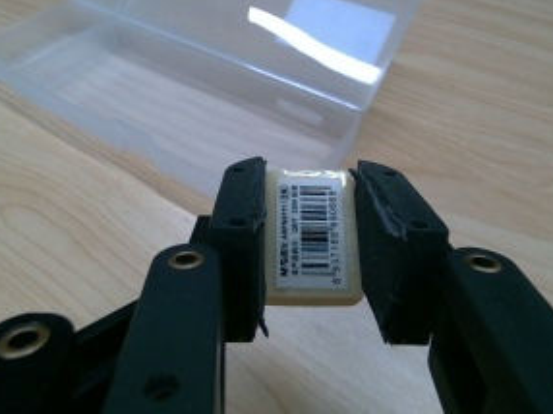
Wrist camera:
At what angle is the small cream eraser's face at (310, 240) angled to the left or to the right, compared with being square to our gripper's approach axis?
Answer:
3 degrees right
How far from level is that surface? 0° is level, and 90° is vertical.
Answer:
14 degrees
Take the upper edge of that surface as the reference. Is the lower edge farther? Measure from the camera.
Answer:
no
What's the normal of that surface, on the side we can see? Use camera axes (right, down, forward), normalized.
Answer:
[0.04, -0.41, -0.91]
